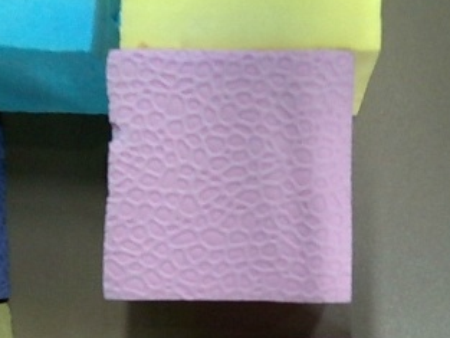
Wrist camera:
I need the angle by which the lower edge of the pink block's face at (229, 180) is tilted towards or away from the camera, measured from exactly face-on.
8° towards the camera
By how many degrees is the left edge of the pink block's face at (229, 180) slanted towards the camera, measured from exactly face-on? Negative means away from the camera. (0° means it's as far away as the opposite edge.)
-6
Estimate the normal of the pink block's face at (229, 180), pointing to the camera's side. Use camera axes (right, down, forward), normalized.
x=-0.11, y=-0.16, z=-0.98
